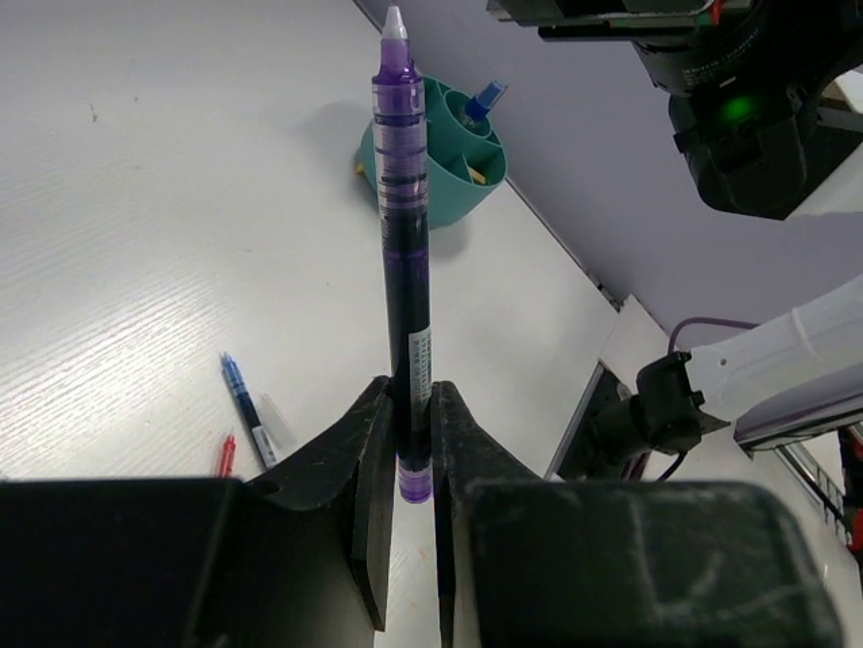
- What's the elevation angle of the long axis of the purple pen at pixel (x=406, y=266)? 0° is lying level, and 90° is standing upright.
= 48°
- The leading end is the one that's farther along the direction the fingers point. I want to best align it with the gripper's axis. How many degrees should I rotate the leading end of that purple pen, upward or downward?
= Turn it downward by 72°
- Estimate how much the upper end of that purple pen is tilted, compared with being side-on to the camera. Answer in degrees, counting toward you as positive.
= 32
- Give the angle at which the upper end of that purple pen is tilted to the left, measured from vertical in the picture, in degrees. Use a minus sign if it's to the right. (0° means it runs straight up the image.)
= 2
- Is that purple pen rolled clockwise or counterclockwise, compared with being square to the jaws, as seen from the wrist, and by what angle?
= 0°
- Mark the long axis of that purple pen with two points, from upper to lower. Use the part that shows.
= (x=395, y=4) and (x=416, y=503)
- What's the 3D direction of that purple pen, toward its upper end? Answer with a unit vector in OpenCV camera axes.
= (-0.01, -0.85, -0.53)
